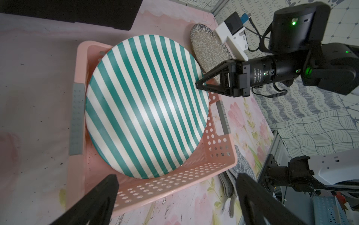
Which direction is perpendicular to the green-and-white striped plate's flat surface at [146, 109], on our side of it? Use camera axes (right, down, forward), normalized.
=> [0.57, 0.05, -0.82]
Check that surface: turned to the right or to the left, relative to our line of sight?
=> right
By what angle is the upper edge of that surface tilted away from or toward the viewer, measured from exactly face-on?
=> 2 degrees toward
